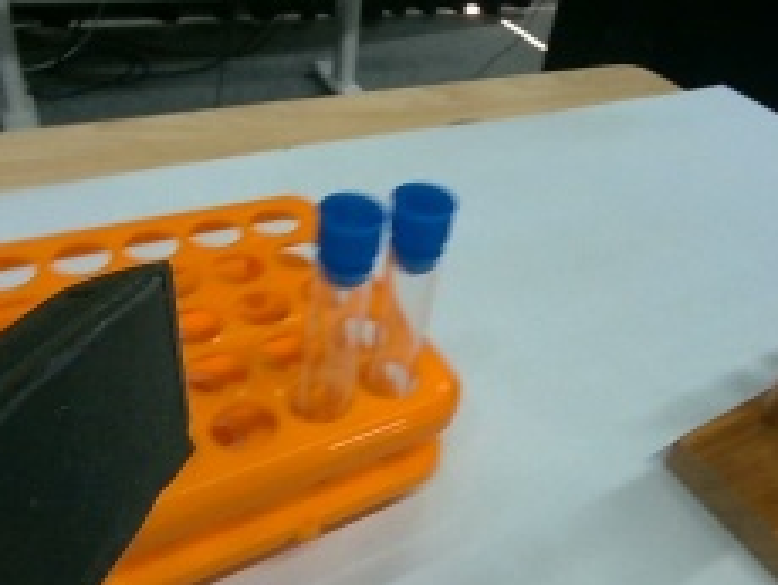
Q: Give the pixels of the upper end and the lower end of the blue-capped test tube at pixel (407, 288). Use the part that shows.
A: (427, 183) and (387, 395)
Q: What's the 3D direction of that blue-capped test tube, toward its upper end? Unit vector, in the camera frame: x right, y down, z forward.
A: x=0.12, y=-0.74, z=-0.66
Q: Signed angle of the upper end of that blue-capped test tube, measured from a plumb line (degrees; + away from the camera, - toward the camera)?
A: -3
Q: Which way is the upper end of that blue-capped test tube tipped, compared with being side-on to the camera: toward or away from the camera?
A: toward
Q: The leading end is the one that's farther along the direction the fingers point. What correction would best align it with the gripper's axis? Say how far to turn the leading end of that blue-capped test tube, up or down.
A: turn it 69 degrees up
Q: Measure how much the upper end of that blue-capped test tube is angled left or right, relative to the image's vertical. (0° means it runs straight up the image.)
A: 11 degrees right
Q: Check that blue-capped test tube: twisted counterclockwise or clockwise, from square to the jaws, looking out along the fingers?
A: clockwise
